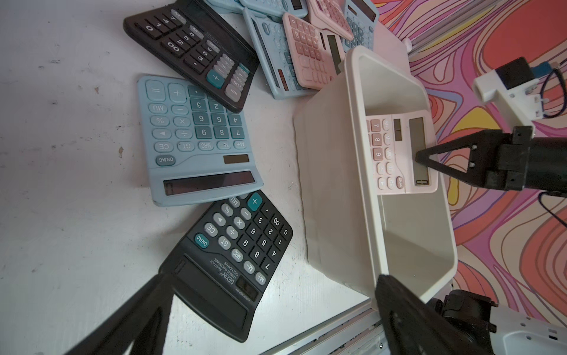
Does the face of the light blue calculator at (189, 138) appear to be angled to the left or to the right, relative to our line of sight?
right
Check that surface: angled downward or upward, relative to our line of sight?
up
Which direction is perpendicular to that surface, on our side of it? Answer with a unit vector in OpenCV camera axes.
(0.52, -0.26, -0.81)
